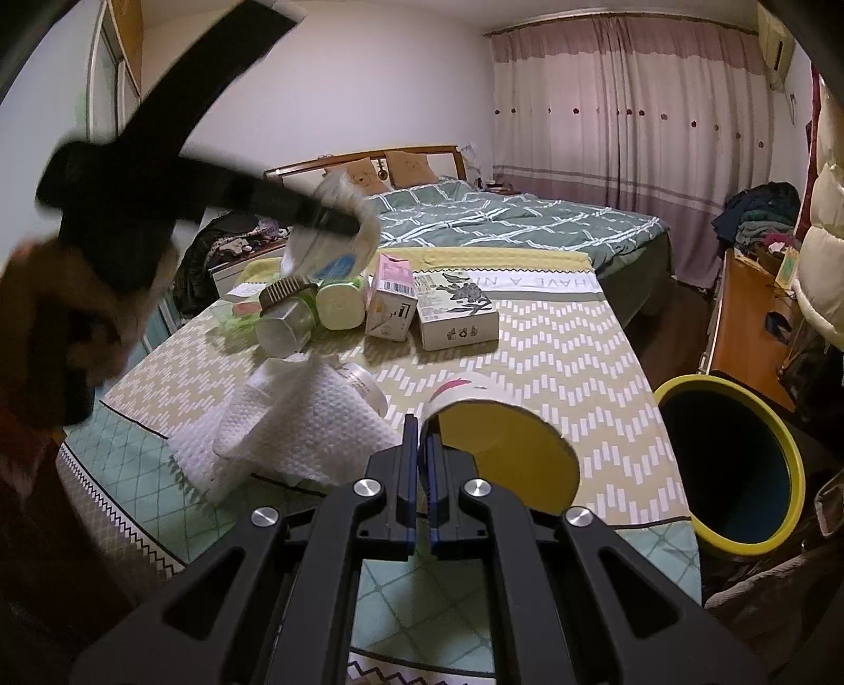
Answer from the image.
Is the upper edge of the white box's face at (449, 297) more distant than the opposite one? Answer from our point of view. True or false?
true
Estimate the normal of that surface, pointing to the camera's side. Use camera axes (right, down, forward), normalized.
[-0.07, -0.85, -0.53]
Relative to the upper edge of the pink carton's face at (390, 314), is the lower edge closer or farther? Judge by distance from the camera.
farther
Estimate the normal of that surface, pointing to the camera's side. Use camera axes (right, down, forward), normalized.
[0.04, 0.49, -0.87]
